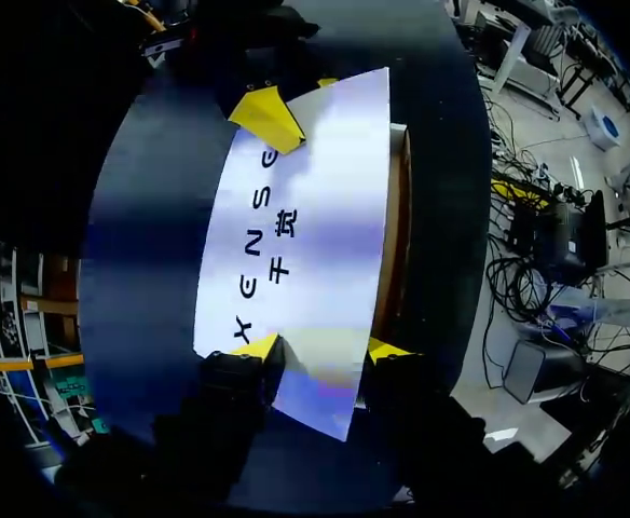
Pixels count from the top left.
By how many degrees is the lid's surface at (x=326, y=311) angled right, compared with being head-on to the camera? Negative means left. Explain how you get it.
Normal (right, down, forward): x=-0.58, y=-0.15, z=-0.80
Result: -33
